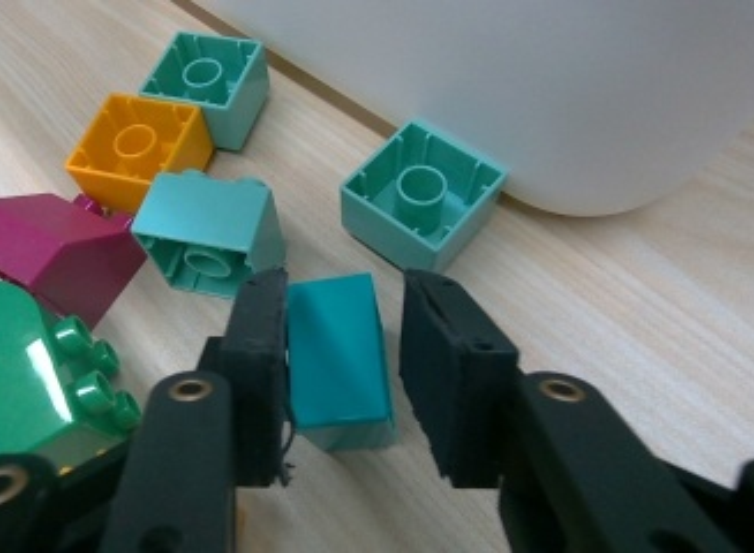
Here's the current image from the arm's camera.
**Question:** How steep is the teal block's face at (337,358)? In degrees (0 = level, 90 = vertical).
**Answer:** 4°.

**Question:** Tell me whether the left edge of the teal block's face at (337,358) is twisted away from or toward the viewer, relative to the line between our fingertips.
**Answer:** Away from the viewer.

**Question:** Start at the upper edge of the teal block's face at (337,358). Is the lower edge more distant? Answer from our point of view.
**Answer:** No.

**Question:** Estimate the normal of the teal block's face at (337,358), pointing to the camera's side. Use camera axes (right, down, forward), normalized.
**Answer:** x=-0.02, y=-0.50, z=-0.86

